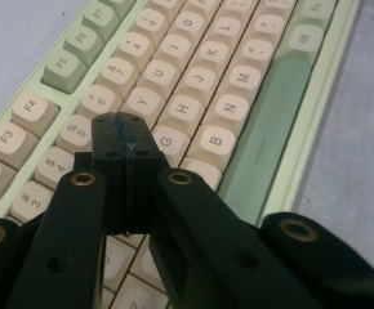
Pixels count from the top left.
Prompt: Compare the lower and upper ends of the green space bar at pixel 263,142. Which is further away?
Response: upper

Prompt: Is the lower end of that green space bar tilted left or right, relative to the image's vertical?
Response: left

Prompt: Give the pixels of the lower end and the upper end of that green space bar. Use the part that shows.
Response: 233,216 and 296,59

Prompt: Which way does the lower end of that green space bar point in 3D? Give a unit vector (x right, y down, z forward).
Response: x=-0.39, y=0.81, z=-0.43

